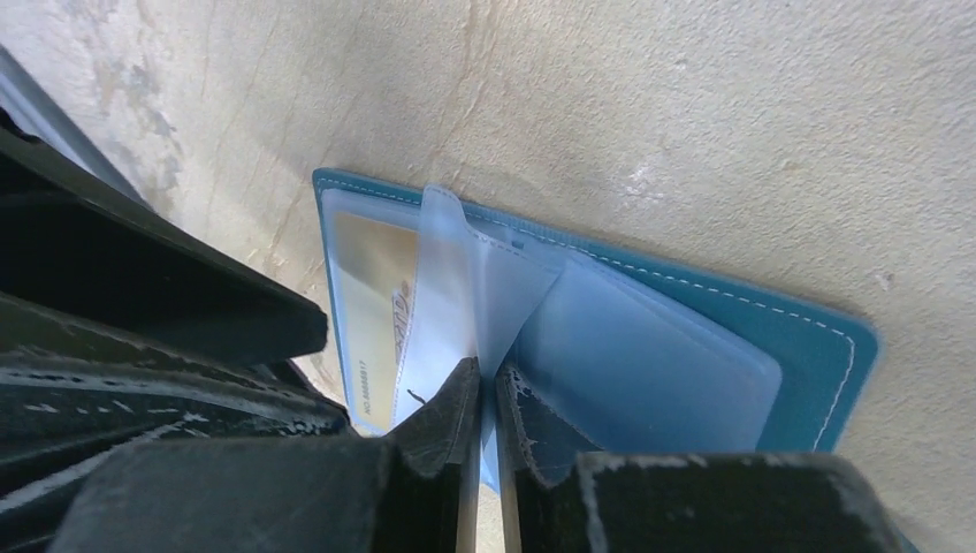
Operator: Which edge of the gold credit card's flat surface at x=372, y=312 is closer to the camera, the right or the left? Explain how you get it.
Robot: Normal (right, down, forward): [-0.53, 0.36, -0.77]
Result: The right edge.
